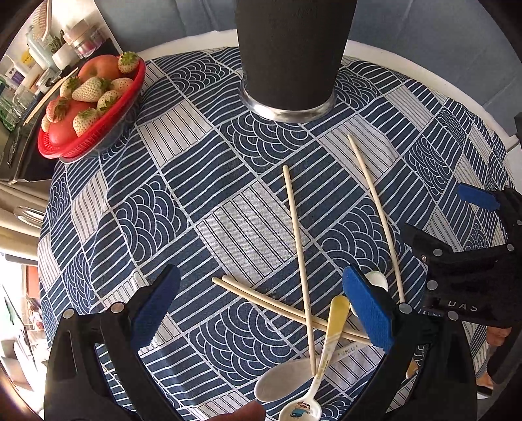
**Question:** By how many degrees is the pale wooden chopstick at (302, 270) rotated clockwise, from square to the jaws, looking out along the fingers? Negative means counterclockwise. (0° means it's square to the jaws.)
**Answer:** -8

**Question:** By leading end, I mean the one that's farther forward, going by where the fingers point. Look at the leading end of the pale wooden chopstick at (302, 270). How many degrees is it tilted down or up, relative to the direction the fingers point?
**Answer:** up by 57°

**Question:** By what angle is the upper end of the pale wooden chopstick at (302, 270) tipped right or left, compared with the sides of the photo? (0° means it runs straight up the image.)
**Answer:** left by 8°

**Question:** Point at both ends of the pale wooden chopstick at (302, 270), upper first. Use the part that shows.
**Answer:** (284, 164) and (313, 375)

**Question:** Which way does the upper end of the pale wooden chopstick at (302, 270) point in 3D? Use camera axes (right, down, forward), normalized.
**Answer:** x=-0.12, y=-0.95, z=0.30

